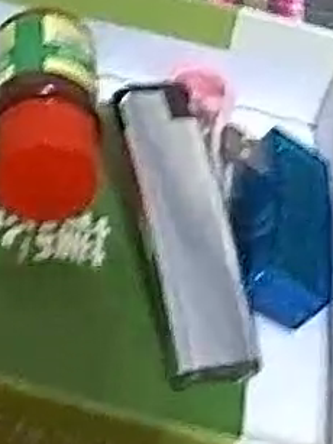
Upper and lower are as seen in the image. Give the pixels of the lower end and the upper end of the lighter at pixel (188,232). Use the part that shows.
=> (219,385) and (147,80)
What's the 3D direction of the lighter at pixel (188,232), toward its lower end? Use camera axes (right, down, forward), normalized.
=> (0.22, 0.90, -0.38)
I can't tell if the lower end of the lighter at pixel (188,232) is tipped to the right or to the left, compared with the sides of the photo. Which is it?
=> To the right
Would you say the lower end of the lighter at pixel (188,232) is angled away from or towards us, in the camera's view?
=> Towards us
